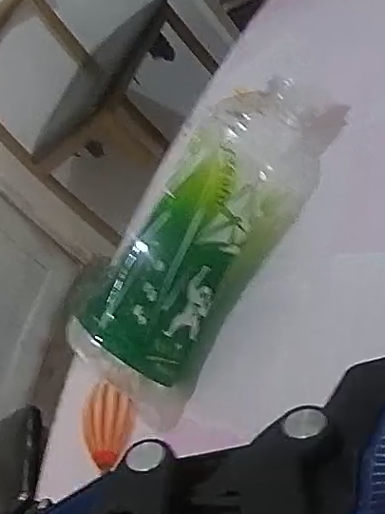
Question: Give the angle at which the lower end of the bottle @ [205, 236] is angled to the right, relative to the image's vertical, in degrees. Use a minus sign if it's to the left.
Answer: -30

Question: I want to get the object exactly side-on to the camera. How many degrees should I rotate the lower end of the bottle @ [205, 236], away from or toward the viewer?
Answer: Turn it away from the viewer by 6°.

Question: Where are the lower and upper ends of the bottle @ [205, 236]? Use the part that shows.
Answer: [120, 404] and [310, 78]

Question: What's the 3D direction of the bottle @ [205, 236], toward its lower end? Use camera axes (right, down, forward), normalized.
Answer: (-0.54, 0.84, -0.05)

